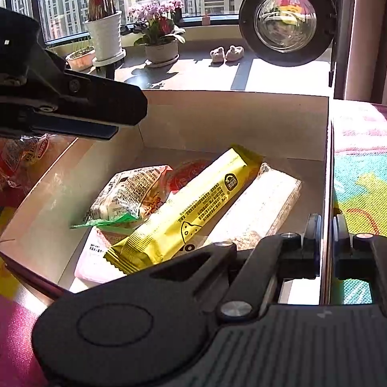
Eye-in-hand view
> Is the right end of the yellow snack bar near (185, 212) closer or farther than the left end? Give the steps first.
Ends: right (256, 151); left (119, 275)
Axis, left to right (right, down, forward): x=0.63, y=-0.52, z=0.57
Result: Farther.
